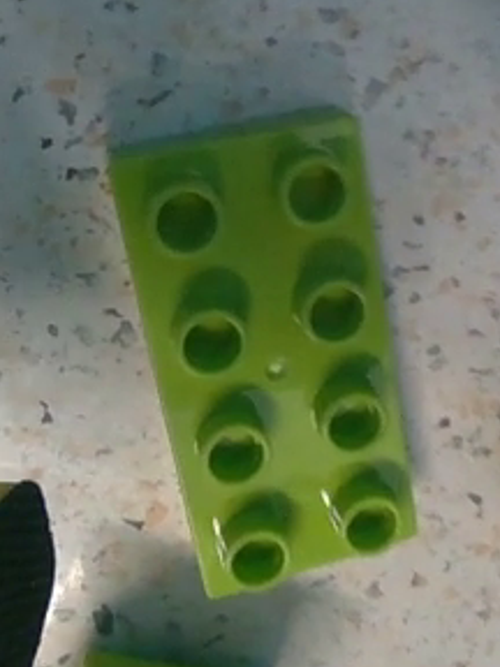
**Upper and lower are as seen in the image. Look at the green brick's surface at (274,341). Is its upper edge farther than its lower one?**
no

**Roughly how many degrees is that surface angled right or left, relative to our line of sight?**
12 degrees right

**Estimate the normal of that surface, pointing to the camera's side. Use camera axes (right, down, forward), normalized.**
x=0.17, y=0.35, z=-0.92

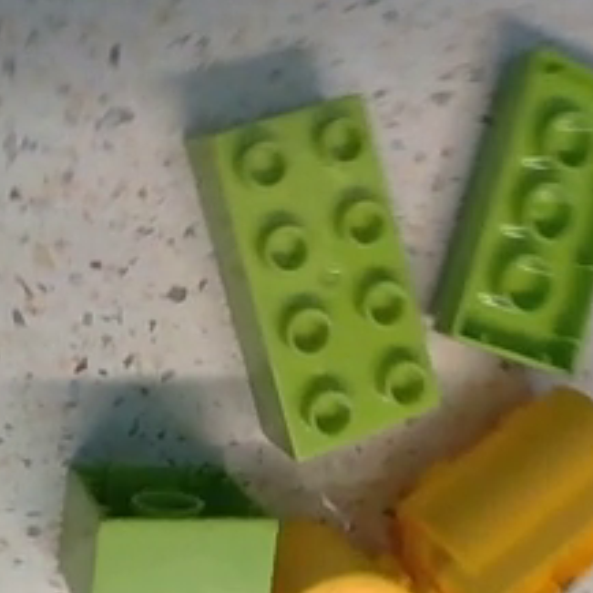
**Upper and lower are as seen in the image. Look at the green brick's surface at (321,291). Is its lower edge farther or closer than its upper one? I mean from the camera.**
farther

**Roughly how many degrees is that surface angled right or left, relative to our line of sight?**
21 degrees right

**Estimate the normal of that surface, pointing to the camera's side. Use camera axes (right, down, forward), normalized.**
x=0.33, y=0.14, z=-0.93

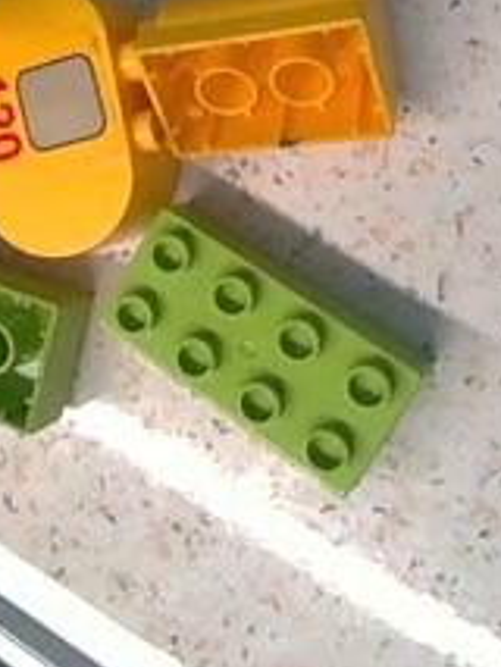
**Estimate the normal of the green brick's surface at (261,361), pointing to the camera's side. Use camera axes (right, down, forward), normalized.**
x=-0.25, y=0.14, z=-0.96

